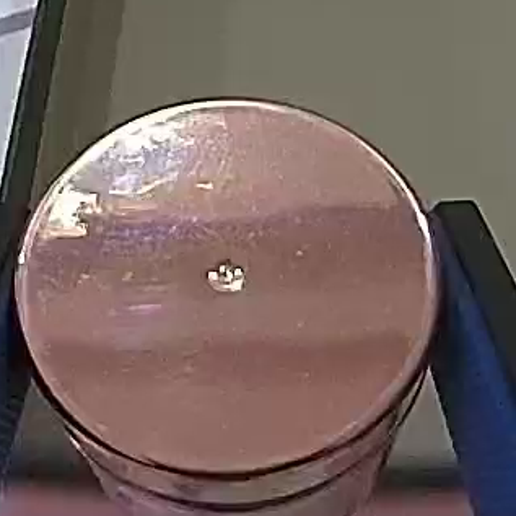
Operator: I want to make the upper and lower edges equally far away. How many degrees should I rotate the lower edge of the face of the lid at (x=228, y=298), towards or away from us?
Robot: Turn it away from us by 19°
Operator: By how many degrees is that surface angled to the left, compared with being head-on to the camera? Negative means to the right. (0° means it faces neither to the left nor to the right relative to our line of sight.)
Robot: 4
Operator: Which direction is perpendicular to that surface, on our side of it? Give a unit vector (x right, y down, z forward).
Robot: [-0.04, -0.36, -0.93]
